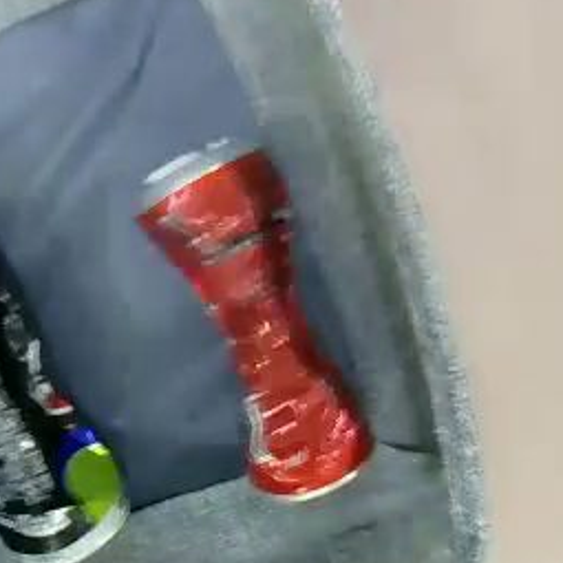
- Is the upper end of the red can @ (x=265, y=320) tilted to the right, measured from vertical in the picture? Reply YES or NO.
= NO
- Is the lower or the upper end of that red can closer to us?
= The upper end
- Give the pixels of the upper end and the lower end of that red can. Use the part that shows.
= (x=196, y=150) and (x=325, y=492)
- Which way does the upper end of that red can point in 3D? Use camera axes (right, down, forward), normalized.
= x=-0.33, y=-0.90, z=-0.28
